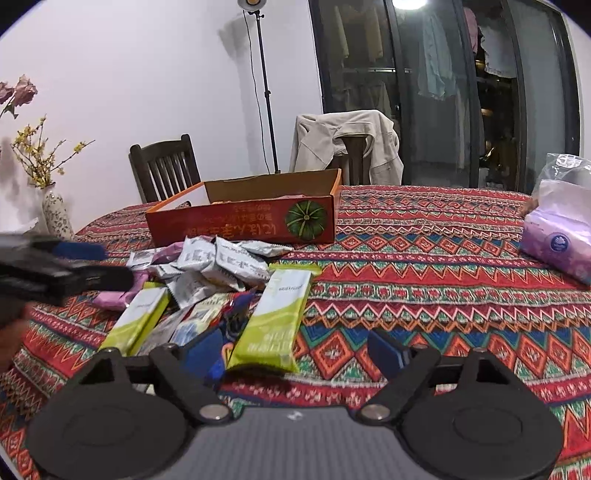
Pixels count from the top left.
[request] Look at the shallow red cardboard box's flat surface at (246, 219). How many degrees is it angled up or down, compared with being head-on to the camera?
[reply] 24 degrees down
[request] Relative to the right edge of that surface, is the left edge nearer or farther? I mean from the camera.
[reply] Farther
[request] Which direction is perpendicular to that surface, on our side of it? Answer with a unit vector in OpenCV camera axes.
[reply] [-0.19, 0.44, -0.87]
